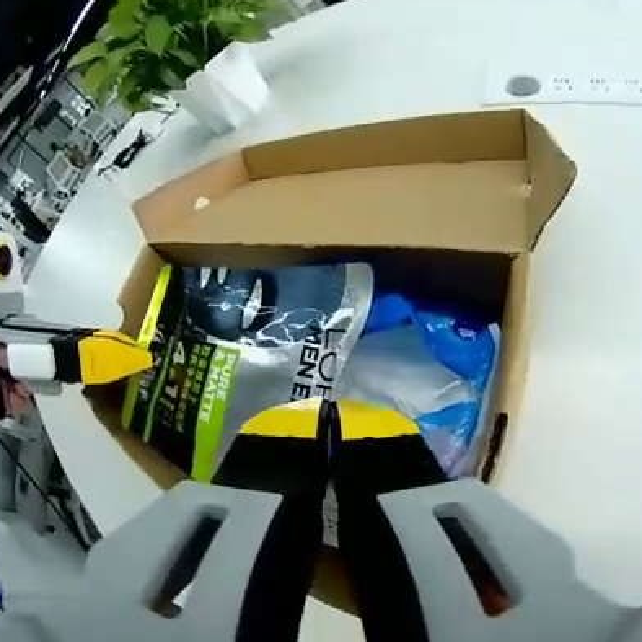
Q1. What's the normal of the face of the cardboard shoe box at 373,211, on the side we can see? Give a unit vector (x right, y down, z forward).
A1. x=-0.26, y=-0.77, z=-0.58

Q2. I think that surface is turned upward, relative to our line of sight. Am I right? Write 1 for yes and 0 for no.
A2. 1

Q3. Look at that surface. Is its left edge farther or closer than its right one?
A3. Farther.

